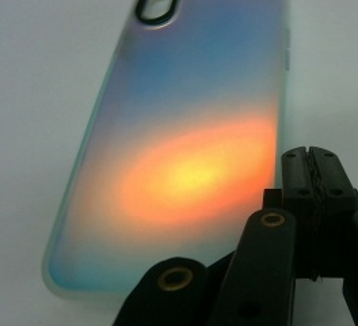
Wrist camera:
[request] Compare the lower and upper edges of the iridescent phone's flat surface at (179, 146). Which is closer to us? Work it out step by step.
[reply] Normal (right, down, forward): (-0.29, -0.36, -0.88)
Result: lower
